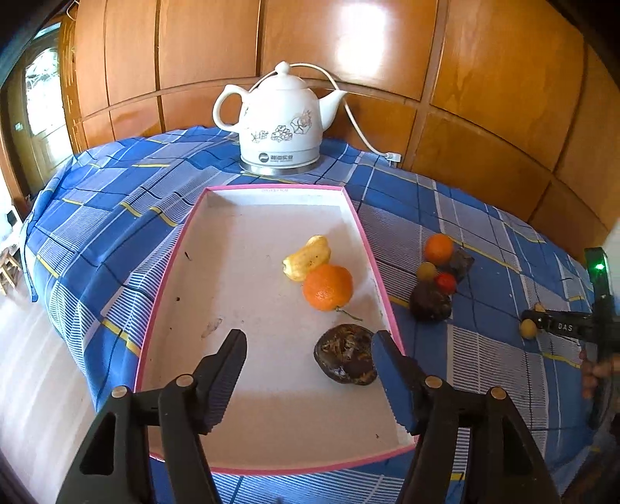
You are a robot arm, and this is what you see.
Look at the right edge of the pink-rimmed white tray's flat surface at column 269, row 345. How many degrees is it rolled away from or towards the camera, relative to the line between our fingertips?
away from the camera by 4 degrees

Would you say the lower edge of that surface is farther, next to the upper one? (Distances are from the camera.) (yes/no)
no

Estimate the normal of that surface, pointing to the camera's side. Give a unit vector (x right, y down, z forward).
(0.08, -0.71, -0.69)

